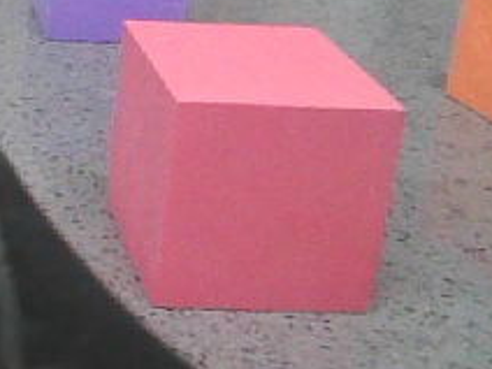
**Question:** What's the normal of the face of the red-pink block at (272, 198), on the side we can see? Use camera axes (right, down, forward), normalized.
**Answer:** (0.26, 0.46, -0.85)

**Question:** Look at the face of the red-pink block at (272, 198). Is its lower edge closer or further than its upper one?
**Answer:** Further

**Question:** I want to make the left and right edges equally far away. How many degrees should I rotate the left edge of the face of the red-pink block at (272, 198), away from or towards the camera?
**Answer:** Turn it away from the camera by 18 degrees

